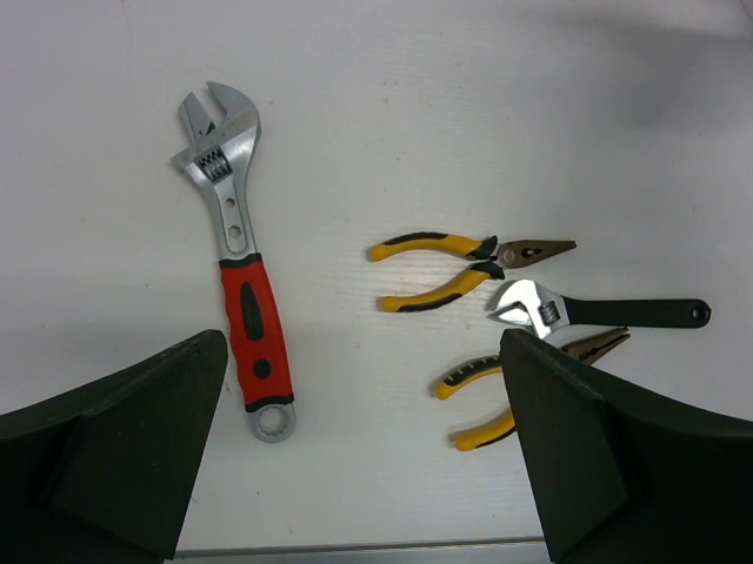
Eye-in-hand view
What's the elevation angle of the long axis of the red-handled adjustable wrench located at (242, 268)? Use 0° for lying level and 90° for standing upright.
1 degree
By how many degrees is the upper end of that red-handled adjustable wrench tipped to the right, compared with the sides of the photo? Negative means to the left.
-12
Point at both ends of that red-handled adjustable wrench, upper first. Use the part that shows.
(202, 83) and (280, 441)
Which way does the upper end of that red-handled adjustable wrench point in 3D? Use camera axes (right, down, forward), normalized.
[-0.22, -0.98, 0.02]
